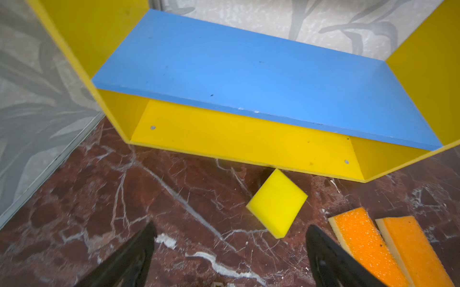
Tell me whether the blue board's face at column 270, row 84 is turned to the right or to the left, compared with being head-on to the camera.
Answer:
right
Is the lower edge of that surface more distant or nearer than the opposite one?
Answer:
nearer
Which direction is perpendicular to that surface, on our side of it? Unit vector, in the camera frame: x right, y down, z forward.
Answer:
(0.14, -0.52, -0.84)
